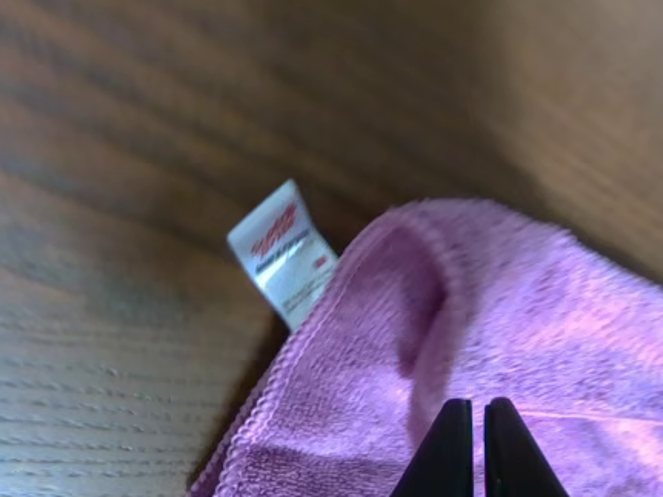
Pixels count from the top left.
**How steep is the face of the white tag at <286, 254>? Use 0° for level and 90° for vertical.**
2 deg

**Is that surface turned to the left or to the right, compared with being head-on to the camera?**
Right

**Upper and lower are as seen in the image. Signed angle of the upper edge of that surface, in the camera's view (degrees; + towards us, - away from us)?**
8

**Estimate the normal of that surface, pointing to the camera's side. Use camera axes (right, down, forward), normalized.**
x=0.34, y=0.12, z=-0.93

